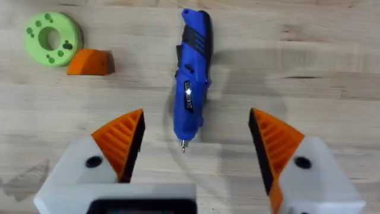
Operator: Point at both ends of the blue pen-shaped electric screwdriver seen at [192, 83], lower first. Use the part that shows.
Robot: [183, 152] and [201, 10]
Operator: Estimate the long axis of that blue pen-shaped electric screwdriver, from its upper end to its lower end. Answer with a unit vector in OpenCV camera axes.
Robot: [-0.13, 0.99, 0.10]
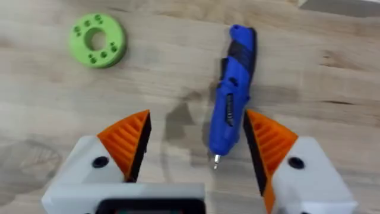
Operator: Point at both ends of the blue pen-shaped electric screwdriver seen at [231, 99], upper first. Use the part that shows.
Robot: [248, 26] and [215, 169]
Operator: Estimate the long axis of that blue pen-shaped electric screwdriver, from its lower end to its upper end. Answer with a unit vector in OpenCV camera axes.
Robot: [0.23, -0.97, 0.02]
